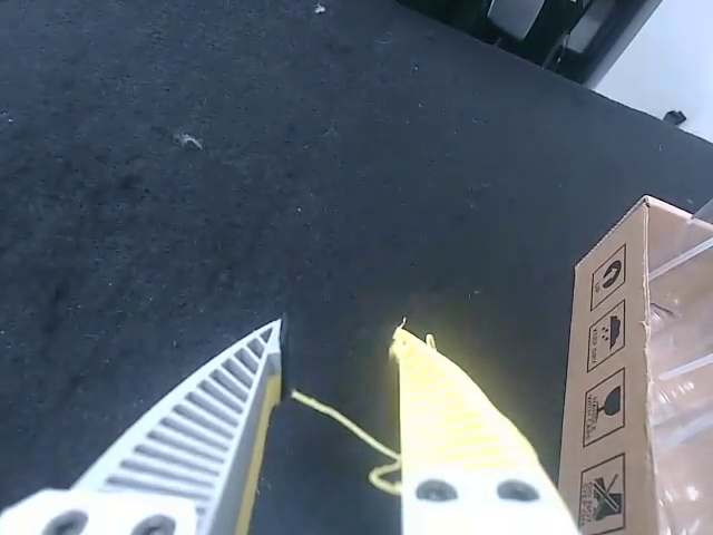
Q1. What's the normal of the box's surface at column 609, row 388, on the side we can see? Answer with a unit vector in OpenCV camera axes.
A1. [-0.90, -0.43, 0.00]

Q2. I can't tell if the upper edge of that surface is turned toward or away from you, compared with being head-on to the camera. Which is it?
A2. away

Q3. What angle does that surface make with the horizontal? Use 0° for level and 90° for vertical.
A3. 89°

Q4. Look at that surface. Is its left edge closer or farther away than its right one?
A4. farther away

